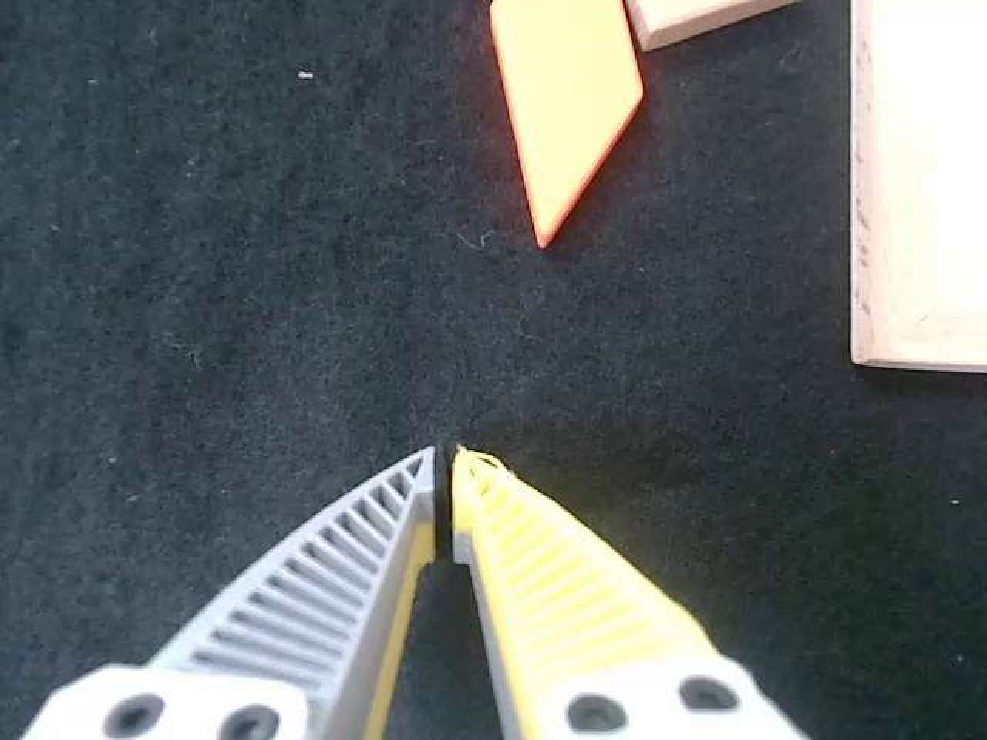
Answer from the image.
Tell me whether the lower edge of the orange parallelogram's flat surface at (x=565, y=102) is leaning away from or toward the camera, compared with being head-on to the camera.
Toward.
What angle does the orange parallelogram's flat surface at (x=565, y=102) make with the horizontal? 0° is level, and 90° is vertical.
1 deg.
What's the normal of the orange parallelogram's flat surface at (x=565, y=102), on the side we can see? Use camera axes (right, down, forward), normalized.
x=-0.04, y=-0.07, z=-1.00
